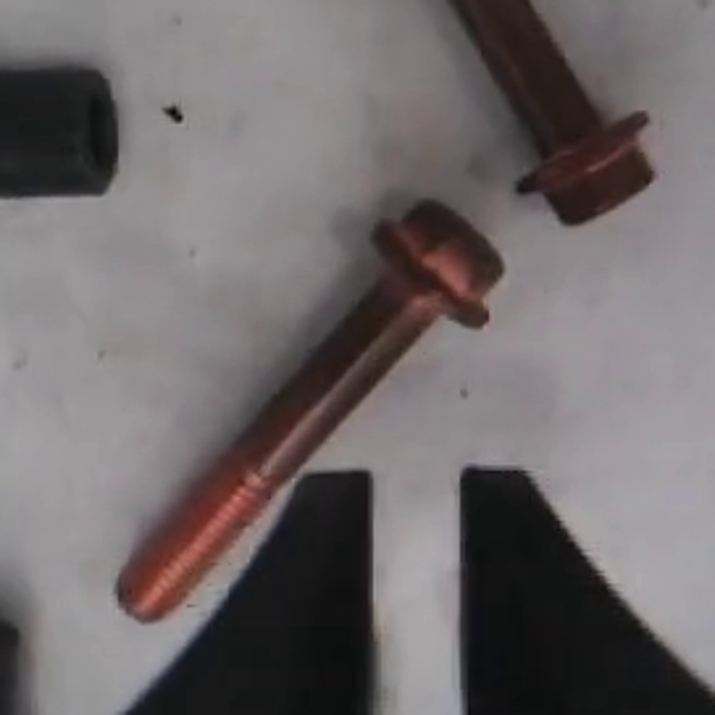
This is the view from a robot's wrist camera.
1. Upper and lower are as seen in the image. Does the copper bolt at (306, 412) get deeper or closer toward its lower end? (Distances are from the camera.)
deeper
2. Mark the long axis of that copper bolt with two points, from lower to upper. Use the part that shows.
(126, 610) and (473, 227)
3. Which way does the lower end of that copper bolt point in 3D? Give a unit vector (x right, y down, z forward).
[-0.65, 0.72, 0.25]
